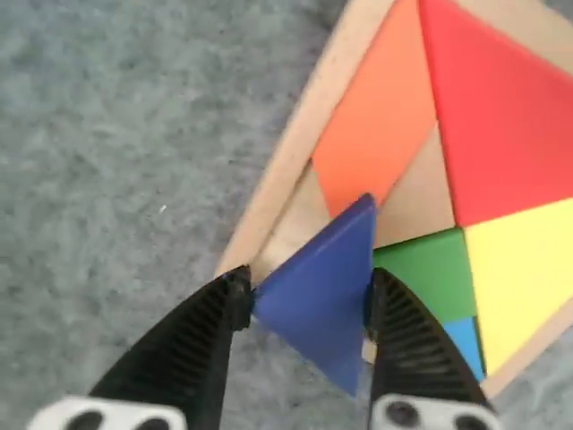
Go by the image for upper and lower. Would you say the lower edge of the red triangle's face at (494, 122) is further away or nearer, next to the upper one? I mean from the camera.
further away
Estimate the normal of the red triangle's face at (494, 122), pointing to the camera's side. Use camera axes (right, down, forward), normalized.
[0.07, 0.46, -0.89]
